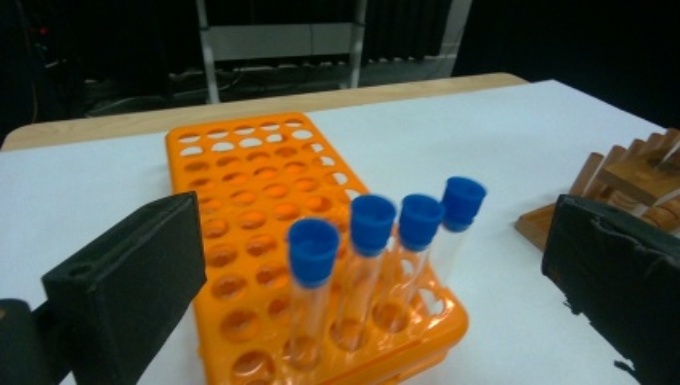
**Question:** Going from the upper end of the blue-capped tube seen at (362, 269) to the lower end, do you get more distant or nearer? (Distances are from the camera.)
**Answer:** more distant

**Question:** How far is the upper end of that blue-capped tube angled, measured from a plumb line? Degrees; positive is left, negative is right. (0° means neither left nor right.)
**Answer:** -1

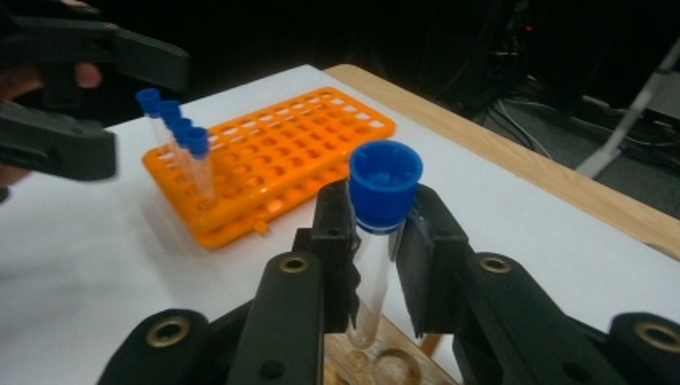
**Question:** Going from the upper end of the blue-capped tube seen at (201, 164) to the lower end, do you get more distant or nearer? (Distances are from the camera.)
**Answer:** more distant

